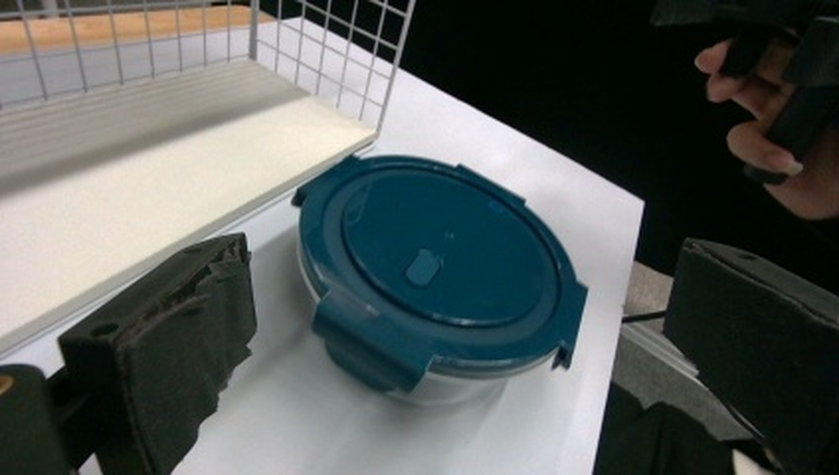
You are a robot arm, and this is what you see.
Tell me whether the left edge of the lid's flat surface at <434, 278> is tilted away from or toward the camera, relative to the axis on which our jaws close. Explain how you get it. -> Normal (right, down, forward): (0.30, -0.71, -0.64)
Line between the fingertips: (1.00, 0.01, 0.00)
Result: Toward
